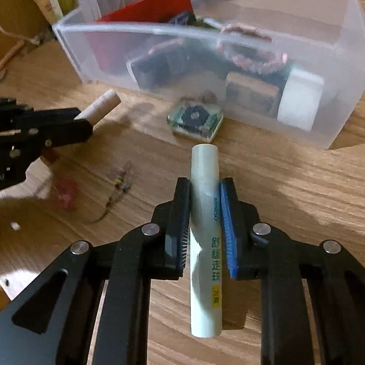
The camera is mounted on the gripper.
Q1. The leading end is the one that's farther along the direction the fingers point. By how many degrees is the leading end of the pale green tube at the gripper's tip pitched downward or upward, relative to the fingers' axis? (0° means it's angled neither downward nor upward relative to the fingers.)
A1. 48° up.

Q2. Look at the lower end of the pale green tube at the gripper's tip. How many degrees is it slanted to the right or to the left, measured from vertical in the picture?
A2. 0°.

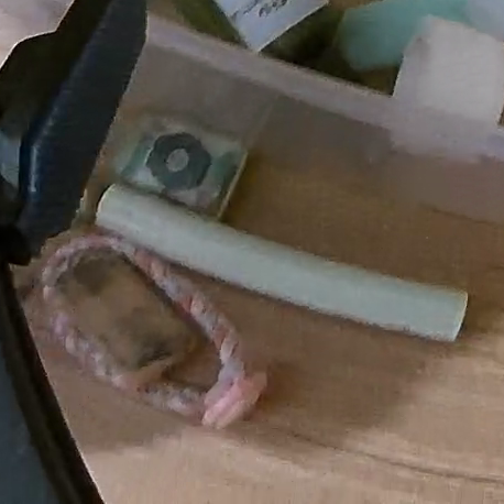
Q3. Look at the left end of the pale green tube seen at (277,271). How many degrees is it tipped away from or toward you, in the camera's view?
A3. 8° away.

